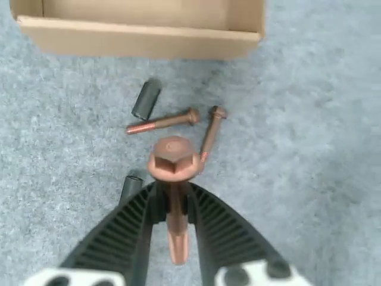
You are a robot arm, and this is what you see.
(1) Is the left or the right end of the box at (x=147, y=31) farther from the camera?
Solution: The right end
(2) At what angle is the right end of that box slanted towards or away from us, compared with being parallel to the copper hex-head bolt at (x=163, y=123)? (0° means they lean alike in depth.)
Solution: Away from us by 3 degrees
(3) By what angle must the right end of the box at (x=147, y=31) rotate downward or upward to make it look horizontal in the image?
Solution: 0 degrees
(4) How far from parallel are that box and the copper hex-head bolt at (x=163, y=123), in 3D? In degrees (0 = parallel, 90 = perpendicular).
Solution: 8 degrees
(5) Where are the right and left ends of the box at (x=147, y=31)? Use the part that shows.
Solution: (x=265, y=30) and (x=15, y=33)
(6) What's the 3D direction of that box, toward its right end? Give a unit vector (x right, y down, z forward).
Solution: (0.95, -0.12, 0.28)
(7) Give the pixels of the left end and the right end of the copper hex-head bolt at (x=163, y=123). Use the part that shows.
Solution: (x=125, y=131) and (x=199, y=115)
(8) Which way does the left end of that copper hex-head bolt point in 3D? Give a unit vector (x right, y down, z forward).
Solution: (-0.96, 0.22, -0.18)
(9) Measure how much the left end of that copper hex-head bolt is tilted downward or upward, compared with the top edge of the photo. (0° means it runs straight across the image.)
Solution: Downward by 12 degrees
